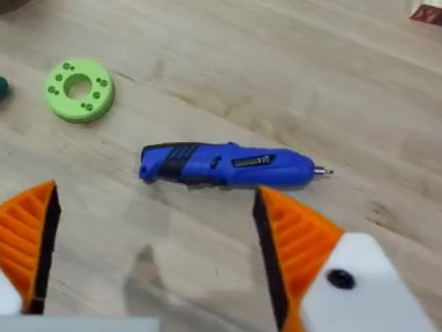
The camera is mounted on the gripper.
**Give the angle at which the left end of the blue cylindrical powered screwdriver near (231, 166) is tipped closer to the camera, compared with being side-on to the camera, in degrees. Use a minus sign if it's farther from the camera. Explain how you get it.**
Ends: left (139, 162); right (333, 171)
Axis, right to left (right, down, forward): [-1.00, -0.05, -0.06]
Result: 5

